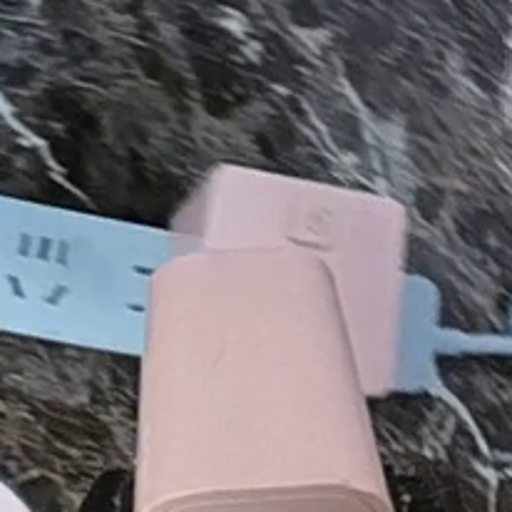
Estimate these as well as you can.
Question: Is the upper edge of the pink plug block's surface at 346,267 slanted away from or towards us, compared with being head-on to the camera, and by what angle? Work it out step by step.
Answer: Normal (right, down, forward): [0.29, -0.19, -0.94]
Result: away from us by 11°

